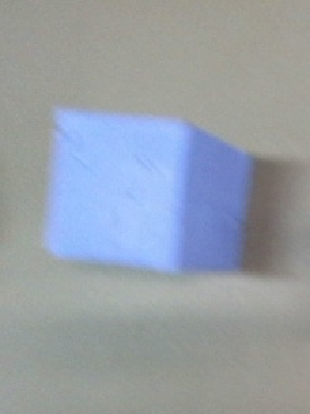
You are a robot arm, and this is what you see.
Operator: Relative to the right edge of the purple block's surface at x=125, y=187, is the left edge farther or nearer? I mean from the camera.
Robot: Farther.
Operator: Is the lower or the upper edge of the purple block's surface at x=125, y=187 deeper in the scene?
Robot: The upper edge.
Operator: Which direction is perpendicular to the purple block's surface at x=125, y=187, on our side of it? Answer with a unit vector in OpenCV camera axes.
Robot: (-0.53, -0.13, -0.84)
